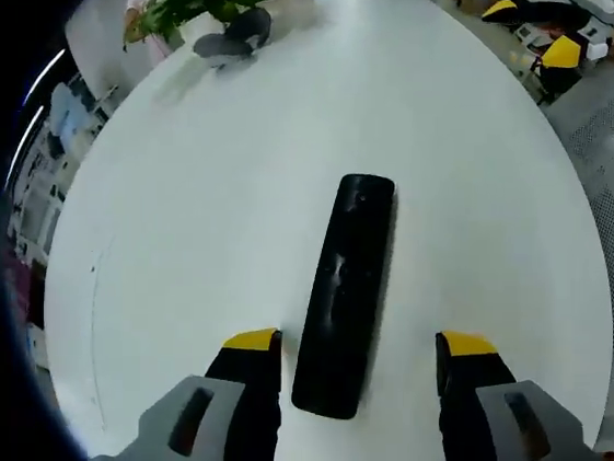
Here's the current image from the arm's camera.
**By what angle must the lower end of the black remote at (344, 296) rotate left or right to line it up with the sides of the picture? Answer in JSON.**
{"turn": "right", "degrees": 11}

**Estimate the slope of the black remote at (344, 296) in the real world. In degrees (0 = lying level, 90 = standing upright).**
1°.

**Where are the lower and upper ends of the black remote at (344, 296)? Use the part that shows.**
(322, 416) and (367, 174)

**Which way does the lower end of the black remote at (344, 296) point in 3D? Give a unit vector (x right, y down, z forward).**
x=-0.25, y=0.92, z=-0.31

